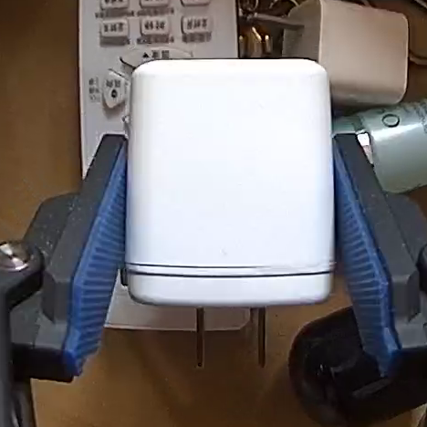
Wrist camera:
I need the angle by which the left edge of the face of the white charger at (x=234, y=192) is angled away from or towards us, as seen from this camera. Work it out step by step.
Normal (right, down, forward): (-0.08, -0.04, -1.00)
Result: 2° away

